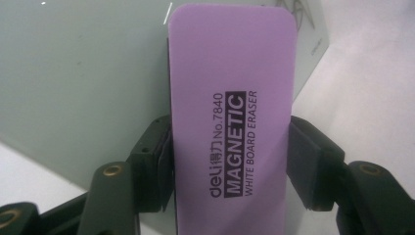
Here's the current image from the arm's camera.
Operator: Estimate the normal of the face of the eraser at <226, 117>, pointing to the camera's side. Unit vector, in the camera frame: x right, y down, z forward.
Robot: x=0.13, y=0.11, z=-0.99
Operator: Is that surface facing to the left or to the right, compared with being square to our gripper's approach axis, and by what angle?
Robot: Right by 7 degrees.
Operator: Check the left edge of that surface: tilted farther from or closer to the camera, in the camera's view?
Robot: Closer.
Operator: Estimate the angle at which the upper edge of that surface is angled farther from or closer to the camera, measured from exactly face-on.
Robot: Closer by 6 degrees.
